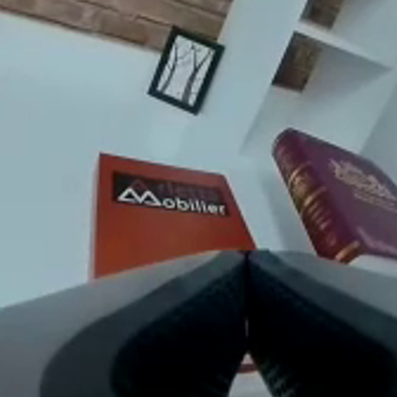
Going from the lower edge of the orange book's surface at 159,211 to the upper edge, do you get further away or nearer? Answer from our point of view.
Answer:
further away
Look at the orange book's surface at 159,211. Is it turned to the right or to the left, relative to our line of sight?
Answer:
to the right
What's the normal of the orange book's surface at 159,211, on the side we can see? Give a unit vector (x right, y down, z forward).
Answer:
x=0.34, y=-0.74, z=-0.58
